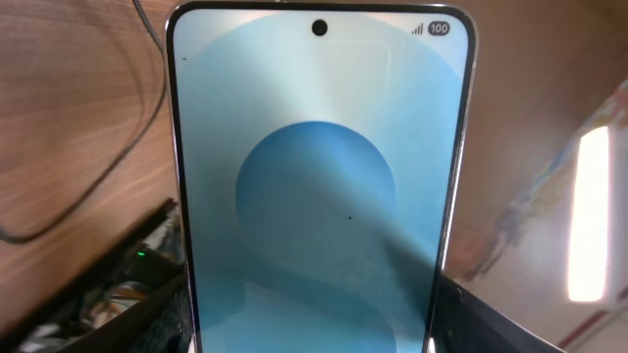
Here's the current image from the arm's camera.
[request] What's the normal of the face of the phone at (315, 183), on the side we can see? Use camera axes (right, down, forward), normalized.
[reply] [0.00, 0.29, -0.96]
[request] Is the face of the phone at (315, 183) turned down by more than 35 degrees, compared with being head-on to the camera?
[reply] no
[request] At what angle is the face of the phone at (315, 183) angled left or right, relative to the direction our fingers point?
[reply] 0 degrees
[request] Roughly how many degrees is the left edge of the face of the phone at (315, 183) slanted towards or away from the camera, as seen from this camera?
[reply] 0 degrees
